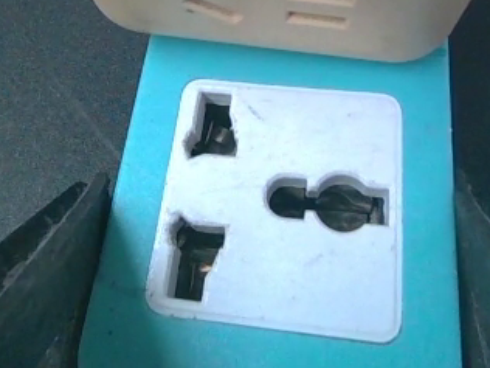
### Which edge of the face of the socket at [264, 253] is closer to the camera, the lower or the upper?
lower

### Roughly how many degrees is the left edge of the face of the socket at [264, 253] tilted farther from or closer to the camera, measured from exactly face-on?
farther by 3°

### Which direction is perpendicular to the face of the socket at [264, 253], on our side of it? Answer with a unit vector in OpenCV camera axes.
[-0.08, -0.26, -0.96]

